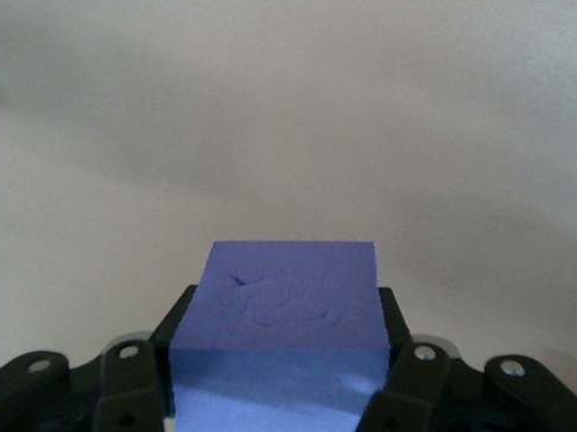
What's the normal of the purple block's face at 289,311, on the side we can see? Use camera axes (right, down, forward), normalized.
x=0.00, y=-0.90, z=-0.43
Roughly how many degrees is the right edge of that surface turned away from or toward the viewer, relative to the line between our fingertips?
away by 3 degrees
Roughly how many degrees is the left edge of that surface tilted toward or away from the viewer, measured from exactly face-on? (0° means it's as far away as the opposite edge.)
0 degrees
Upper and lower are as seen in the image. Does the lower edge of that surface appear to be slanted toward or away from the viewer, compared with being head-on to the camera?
toward
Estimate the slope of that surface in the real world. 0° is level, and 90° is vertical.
88 degrees
